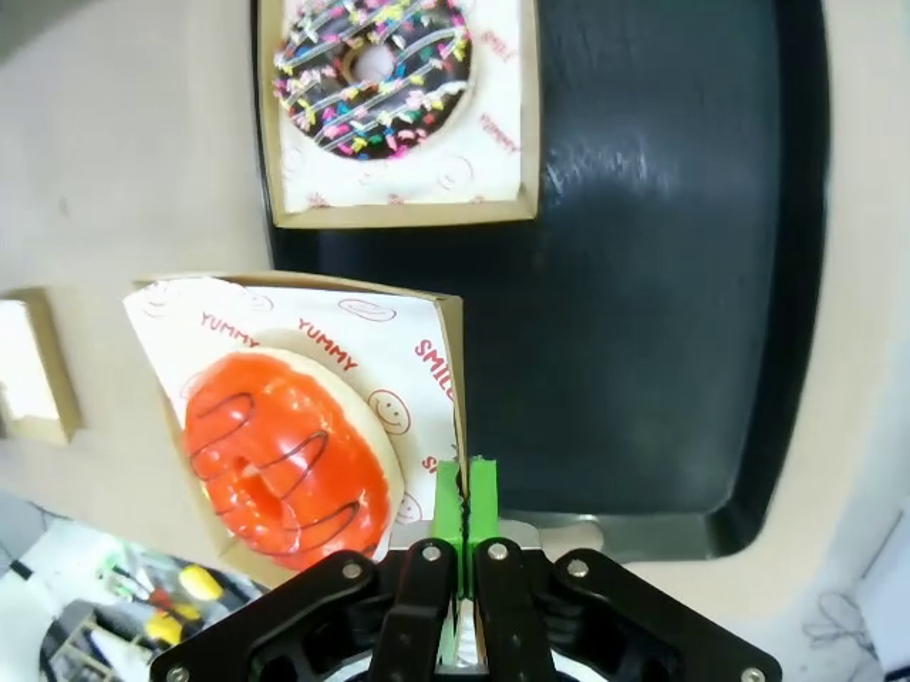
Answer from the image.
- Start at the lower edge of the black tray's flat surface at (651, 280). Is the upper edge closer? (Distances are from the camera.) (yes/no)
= yes
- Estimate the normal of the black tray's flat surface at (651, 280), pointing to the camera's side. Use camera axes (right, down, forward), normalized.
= (-0.19, 0.36, -0.91)
